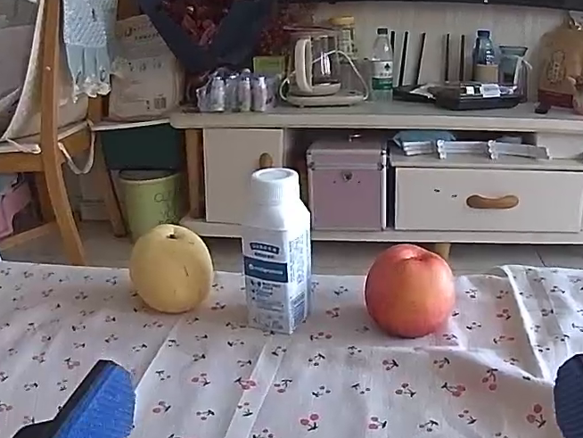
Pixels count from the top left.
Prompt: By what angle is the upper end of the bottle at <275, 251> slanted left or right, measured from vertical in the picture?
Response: 4 degrees left

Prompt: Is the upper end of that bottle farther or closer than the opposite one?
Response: Closer

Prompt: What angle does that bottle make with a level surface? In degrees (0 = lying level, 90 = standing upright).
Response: 85 degrees

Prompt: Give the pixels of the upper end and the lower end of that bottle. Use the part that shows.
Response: <269, 168> and <281, 333>

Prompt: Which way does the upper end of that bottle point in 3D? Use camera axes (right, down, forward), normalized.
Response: (-0.06, -0.96, -0.27)

